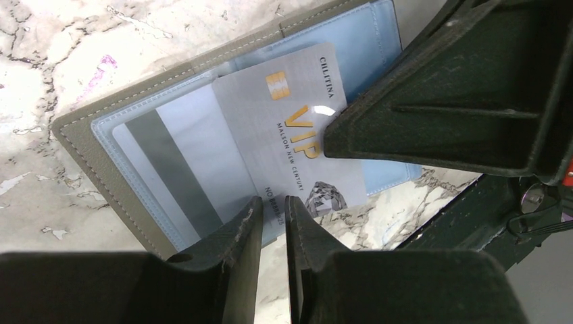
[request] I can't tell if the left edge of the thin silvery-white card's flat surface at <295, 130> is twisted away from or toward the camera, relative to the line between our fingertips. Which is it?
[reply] toward
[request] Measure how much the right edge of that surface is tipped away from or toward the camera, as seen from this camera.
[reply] 15° away
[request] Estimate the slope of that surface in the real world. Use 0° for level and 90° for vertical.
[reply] 9°
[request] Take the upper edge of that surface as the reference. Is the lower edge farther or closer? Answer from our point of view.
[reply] farther
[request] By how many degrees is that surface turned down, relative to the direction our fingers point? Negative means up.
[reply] -30
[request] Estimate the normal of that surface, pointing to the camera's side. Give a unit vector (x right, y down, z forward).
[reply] x=0.22, y=0.32, z=-0.92
